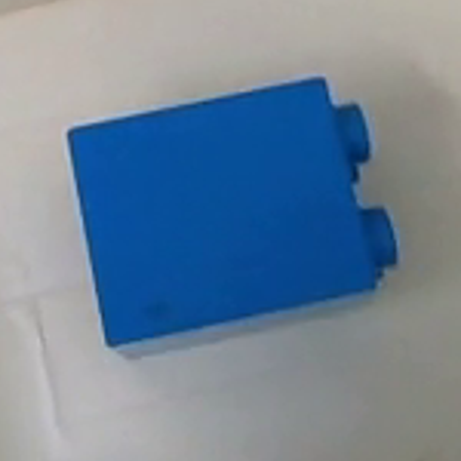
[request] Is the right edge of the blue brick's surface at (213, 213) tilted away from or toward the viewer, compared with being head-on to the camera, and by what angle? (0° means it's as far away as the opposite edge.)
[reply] 0°.
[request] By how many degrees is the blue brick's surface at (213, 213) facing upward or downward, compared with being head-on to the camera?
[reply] 8° up.
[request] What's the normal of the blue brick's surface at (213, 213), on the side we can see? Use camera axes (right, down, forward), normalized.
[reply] (0.01, -0.12, -0.99)
